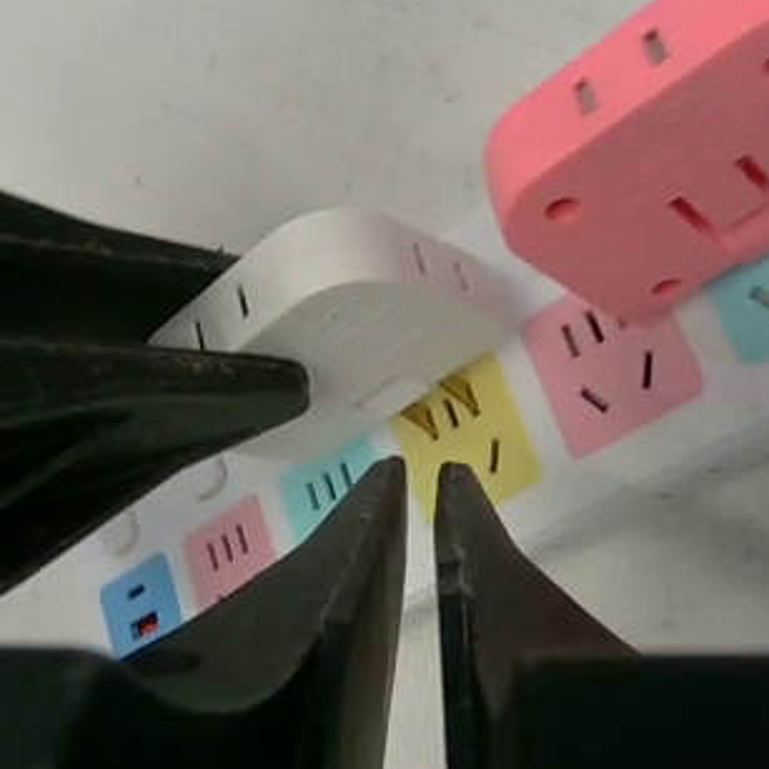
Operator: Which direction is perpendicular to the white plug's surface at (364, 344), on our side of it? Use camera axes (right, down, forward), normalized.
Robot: [0.29, 0.85, -0.44]
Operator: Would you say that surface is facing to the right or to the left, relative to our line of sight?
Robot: To the right.
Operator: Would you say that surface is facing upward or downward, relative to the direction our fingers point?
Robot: Downward.
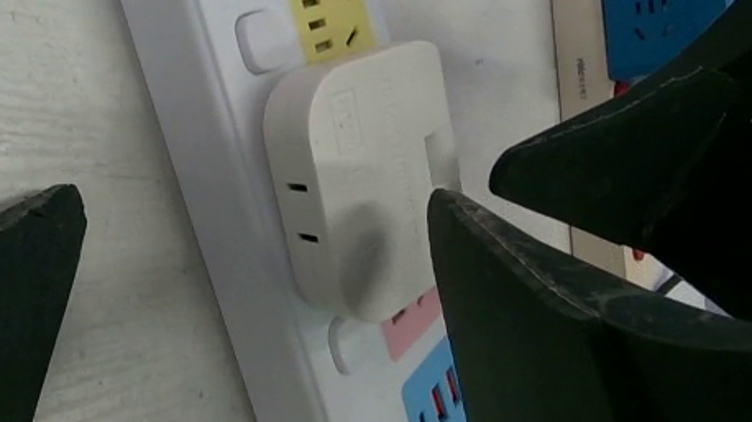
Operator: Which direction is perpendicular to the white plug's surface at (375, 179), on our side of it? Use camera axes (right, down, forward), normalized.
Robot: [0.74, 0.08, -0.66]
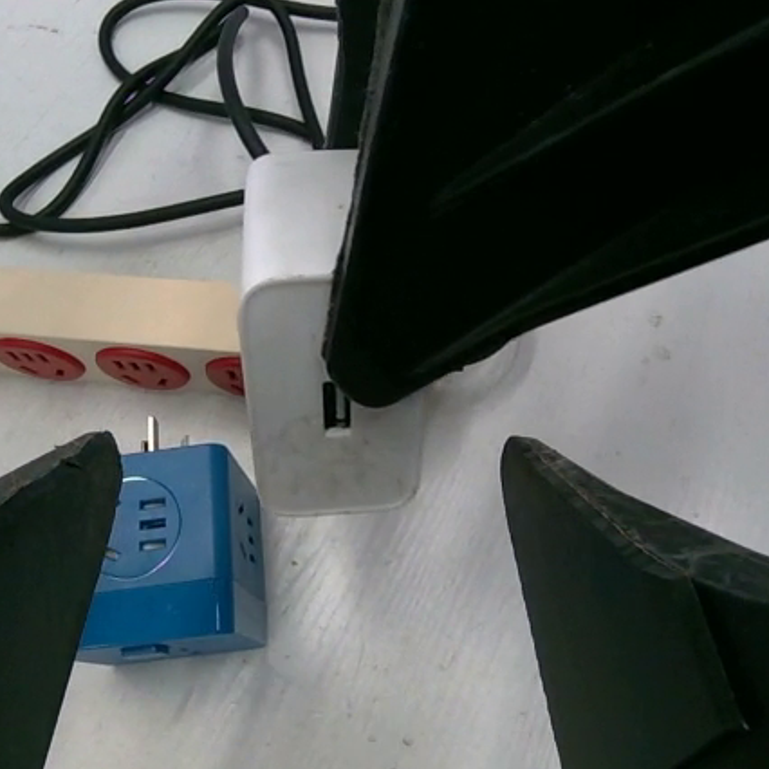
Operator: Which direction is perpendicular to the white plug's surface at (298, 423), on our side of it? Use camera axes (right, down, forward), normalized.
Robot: [0.16, 0.57, -0.81]
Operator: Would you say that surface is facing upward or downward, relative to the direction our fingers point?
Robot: Upward.
